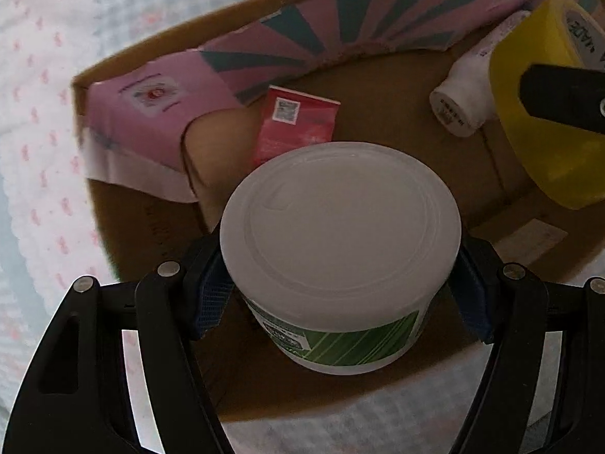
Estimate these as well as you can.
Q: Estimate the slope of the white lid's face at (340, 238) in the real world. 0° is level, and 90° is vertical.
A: 44 degrees
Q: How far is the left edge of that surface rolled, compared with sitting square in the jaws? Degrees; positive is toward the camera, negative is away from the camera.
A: -2
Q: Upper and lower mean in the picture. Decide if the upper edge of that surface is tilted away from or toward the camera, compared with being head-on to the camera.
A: away from the camera
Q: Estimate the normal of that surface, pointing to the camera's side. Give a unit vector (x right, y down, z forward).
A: [-0.11, -0.55, -0.83]
